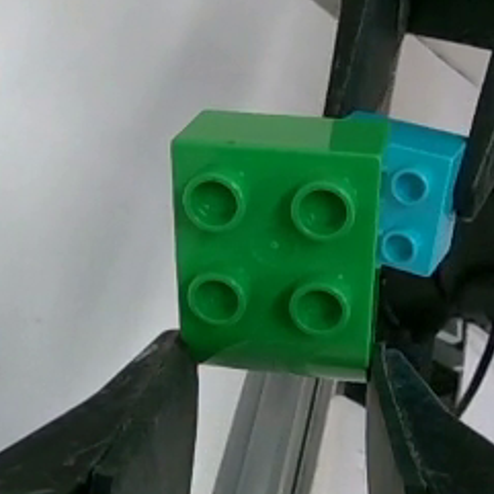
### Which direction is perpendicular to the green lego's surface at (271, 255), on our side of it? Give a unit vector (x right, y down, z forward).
x=-0.19, y=0.45, z=-0.87

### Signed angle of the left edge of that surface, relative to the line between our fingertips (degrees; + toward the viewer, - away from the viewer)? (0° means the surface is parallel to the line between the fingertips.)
-6

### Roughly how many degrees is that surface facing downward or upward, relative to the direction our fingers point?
22° up

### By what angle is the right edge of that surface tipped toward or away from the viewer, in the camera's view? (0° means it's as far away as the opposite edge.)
11° toward

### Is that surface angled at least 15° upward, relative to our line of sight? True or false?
False

